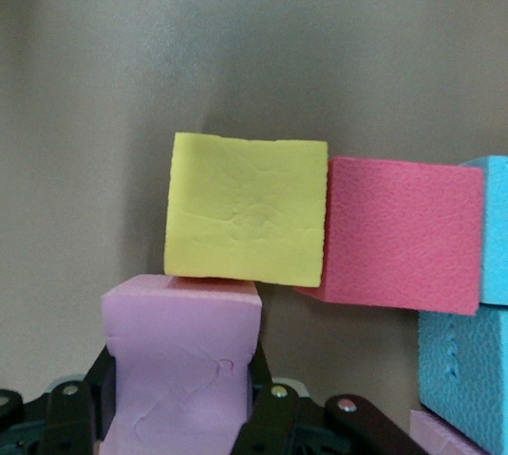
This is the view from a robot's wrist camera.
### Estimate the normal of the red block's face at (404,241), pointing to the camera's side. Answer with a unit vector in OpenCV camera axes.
(0.09, -0.06, -0.99)

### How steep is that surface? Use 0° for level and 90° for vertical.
1°

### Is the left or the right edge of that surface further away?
The right edge

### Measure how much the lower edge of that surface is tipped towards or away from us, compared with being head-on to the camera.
2° towards us

